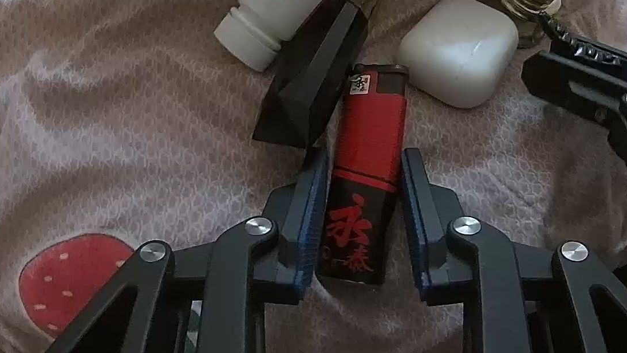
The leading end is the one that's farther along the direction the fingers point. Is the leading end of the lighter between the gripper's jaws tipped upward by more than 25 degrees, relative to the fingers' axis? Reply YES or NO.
YES
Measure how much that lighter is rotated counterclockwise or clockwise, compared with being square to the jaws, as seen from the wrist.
11 degrees CW.
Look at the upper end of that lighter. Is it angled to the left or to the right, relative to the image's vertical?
Right.
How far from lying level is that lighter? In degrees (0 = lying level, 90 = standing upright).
5 degrees.
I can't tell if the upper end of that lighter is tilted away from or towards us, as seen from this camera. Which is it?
Away.
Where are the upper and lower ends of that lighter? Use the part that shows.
(x=381, y=63) and (x=348, y=280)
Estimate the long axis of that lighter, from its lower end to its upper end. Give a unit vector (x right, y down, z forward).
x=0.19, y=-0.97, z=0.15
